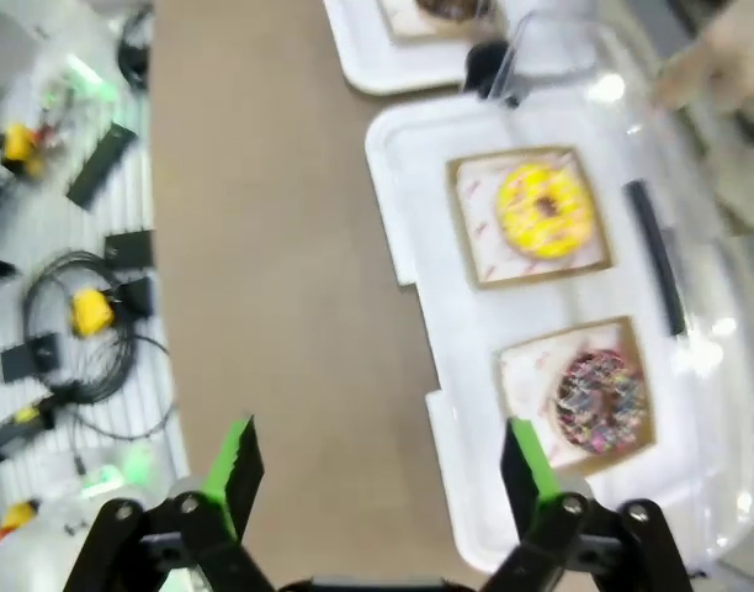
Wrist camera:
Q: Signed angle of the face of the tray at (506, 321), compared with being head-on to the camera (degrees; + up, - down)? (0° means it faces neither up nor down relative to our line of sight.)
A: 7
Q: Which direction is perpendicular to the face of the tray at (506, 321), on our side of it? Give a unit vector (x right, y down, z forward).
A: x=-0.02, y=-0.17, z=-0.99
